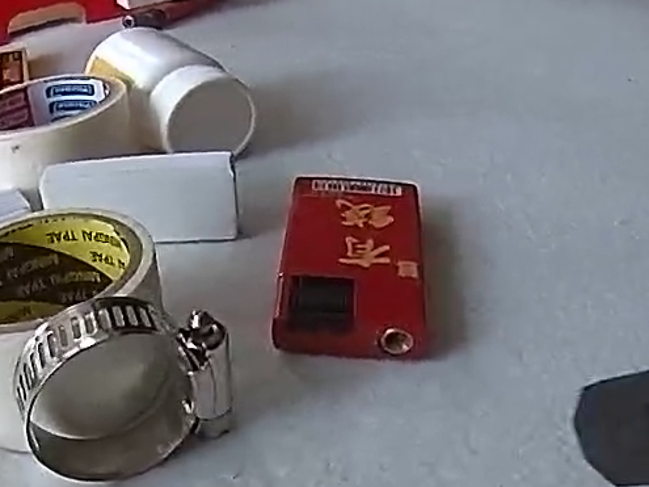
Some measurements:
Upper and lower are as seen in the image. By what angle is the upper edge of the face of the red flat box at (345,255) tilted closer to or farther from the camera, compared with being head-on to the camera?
56 degrees farther.
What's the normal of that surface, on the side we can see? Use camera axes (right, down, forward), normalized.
x=0.03, y=-0.84, z=-0.54
